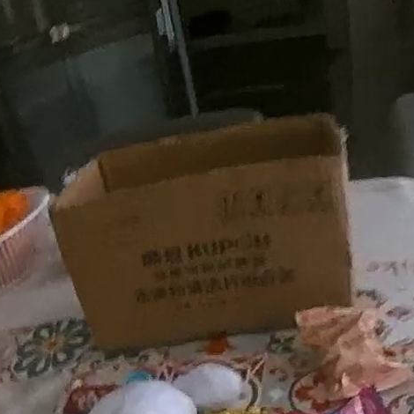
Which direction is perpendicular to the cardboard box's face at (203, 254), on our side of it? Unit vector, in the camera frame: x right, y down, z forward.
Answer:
x=-0.11, y=0.40, z=-0.91
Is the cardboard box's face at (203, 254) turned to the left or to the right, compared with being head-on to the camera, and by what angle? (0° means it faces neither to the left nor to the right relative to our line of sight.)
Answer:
left by 7°
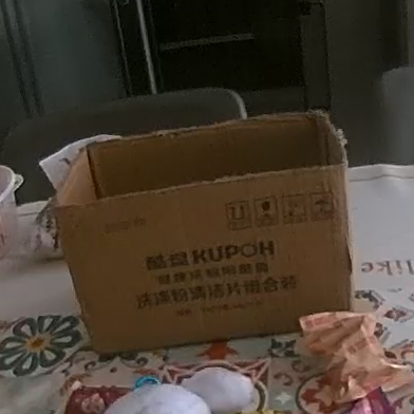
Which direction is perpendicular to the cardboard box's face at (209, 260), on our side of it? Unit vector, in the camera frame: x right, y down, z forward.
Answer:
x=-0.03, y=0.44, z=-0.90
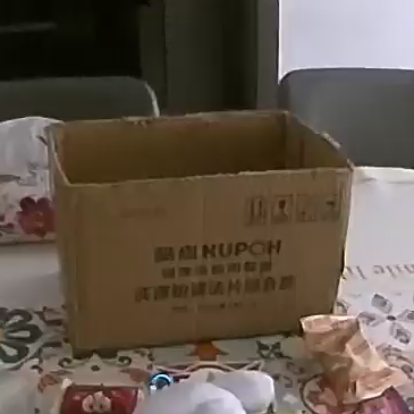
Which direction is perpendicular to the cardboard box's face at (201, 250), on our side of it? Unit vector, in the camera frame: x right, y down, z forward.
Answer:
x=0.25, y=0.44, z=-0.86
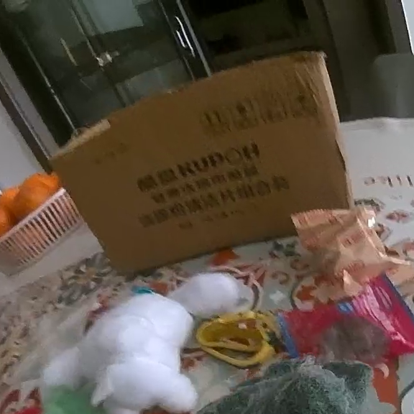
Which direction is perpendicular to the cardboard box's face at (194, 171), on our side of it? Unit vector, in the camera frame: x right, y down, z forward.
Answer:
x=-0.15, y=0.48, z=-0.86
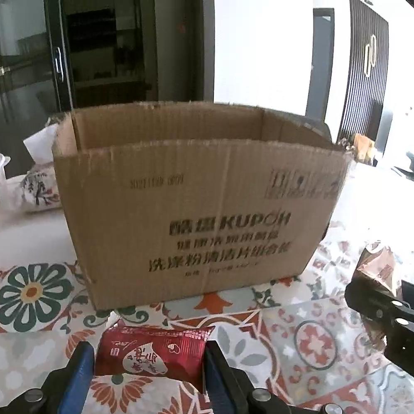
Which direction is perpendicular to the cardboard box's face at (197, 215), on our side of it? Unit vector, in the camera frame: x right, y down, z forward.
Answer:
x=0.35, y=0.54, z=-0.77
